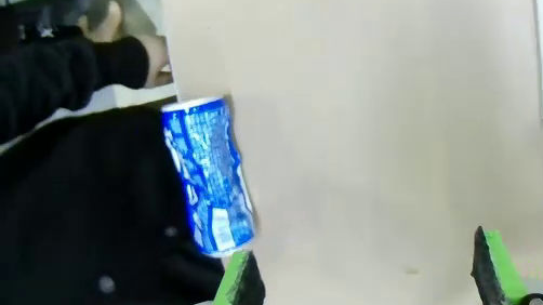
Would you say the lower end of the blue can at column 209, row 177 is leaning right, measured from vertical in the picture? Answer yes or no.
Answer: Yes.
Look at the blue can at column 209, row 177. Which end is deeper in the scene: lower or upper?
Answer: Lower.
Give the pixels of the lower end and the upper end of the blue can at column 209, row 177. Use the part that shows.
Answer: column 230, row 253 and column 191, row 99
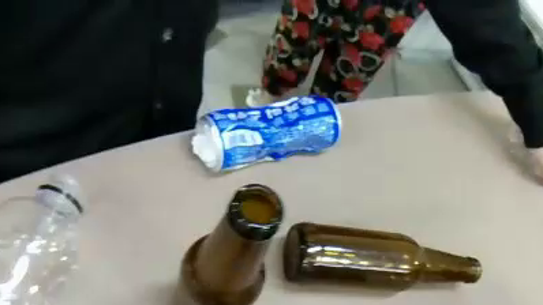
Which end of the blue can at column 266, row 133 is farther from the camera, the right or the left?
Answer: Right.
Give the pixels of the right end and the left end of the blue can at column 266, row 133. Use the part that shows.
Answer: column 341, row 121 and column 192, row 147
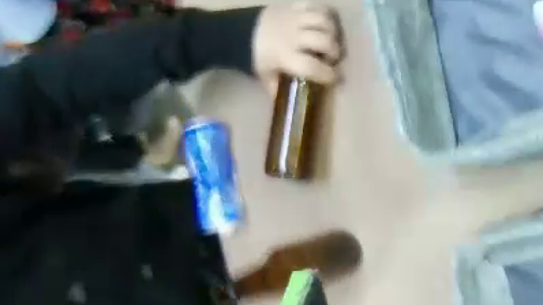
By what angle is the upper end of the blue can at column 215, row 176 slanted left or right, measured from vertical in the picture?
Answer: Left by 11 degrees.
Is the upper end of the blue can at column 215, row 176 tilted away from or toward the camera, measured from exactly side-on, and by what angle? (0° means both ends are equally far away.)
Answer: Away by 4 degrees.
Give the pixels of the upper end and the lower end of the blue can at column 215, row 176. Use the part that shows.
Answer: column 205, row 118 and column 227, row 234
